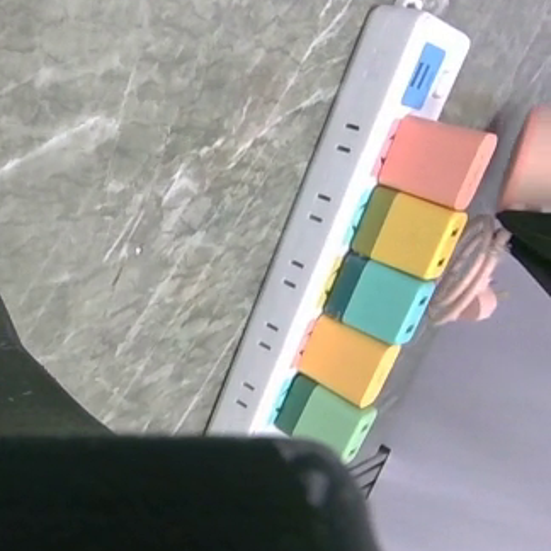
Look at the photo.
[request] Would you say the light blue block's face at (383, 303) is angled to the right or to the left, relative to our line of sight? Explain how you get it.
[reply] Normal (right, down, forward): x=-0.41, y=0.05, z=-0.91
Result: Left.
